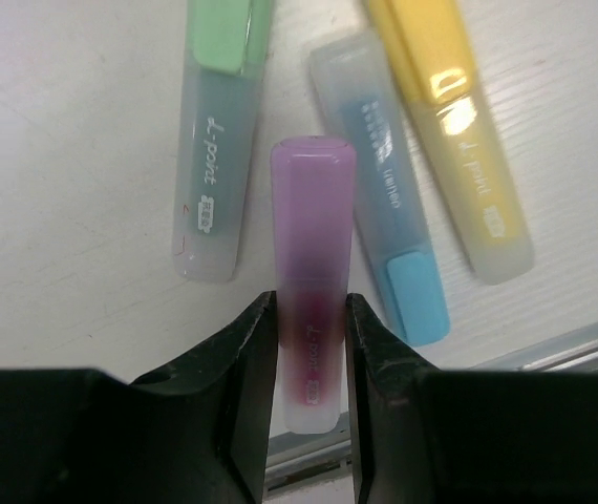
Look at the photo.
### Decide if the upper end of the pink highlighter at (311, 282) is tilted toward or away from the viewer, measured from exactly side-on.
toward the viewer

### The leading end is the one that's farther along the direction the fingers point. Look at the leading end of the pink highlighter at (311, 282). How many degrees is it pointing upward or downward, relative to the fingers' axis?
66° upward

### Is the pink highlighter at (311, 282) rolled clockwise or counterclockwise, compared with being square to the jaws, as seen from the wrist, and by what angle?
1° clockwise

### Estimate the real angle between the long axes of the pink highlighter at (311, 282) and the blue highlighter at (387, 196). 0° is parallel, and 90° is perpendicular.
19°

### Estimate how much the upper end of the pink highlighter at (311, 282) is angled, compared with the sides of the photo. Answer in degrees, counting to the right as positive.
0

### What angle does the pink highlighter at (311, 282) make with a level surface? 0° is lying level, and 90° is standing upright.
2°

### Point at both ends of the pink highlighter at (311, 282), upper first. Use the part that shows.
(312, 136) and (311, 433)

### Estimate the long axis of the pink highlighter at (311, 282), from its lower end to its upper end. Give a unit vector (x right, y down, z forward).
x=-0.01, y=-0.89, z=-0.45

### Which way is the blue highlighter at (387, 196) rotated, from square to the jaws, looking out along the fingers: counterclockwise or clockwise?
counterclockwise

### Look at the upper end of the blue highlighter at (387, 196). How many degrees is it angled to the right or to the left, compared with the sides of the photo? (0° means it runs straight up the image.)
15° to the left

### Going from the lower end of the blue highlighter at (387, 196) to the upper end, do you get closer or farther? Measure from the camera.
closer

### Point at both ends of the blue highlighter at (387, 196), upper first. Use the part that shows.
(346, 38) and (425, 344)

